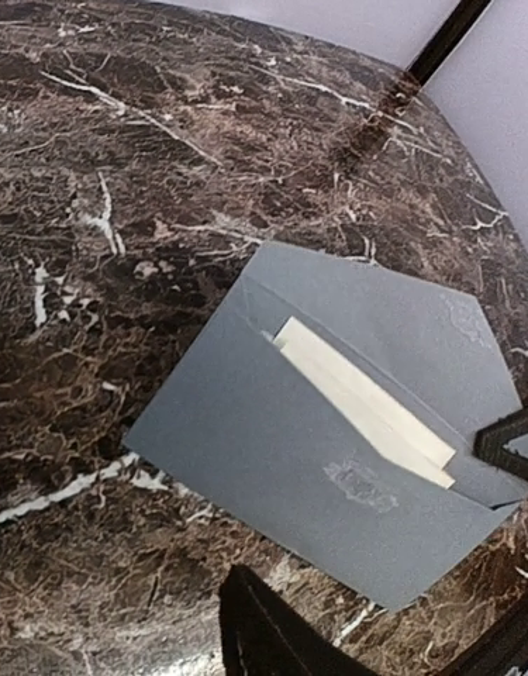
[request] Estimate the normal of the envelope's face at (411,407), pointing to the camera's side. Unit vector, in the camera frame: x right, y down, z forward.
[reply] (0.02, 0.21, -0.98)
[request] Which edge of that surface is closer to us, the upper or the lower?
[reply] Upper.
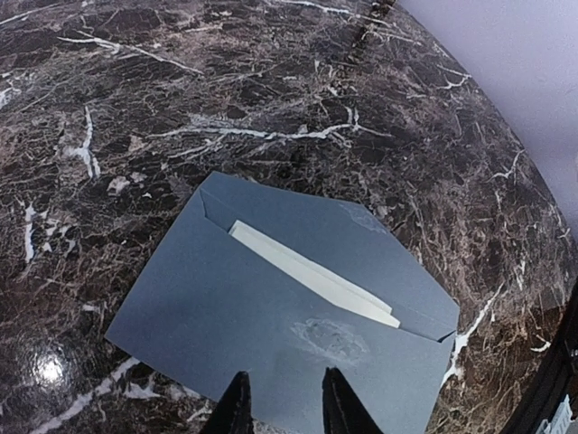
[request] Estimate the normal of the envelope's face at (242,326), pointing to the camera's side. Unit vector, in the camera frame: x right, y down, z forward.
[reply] (0.23, -0.37, -0.90)
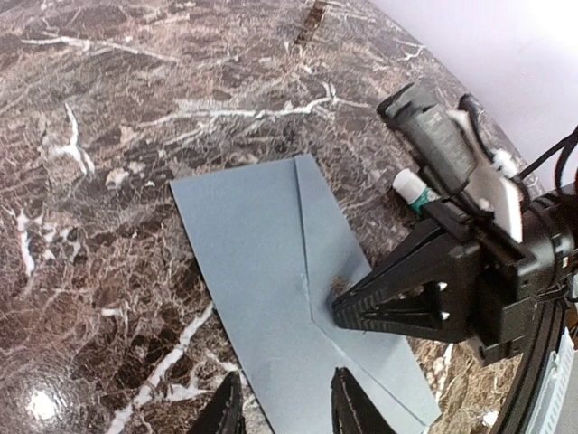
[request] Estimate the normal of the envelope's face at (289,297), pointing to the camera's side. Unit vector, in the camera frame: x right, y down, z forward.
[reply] (0.36, -0.45, -0.81)
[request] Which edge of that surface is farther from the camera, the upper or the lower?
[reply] Upper.
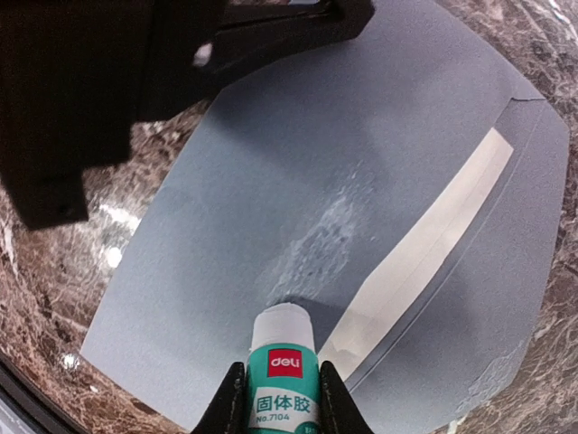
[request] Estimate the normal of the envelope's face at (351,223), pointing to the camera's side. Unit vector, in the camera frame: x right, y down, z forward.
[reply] (-0.05, 0.11, -0.99)
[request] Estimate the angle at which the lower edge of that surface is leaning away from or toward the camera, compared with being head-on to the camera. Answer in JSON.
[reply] {"direction": "away", "degrees": 8}
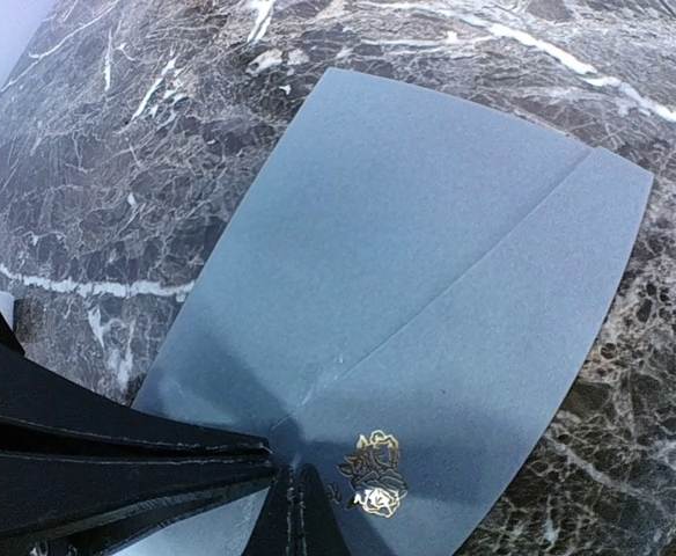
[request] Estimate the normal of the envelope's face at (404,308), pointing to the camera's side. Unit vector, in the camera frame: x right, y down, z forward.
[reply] (-0.36, -0.24, -0.90)
